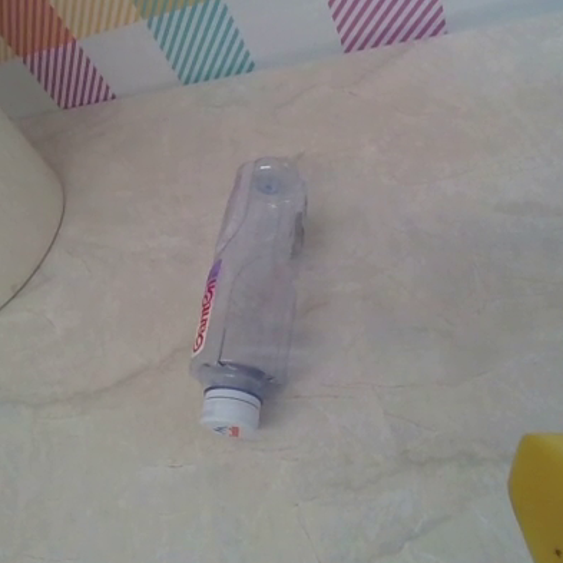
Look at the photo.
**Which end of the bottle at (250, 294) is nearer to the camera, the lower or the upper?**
Lower.

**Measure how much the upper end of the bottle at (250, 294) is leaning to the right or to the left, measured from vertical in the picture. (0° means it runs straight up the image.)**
8° right.

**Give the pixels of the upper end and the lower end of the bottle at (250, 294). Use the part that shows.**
(269, 157) and (230, 436)

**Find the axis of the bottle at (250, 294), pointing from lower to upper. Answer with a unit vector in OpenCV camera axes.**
[0.08, -0.80, 0.60]

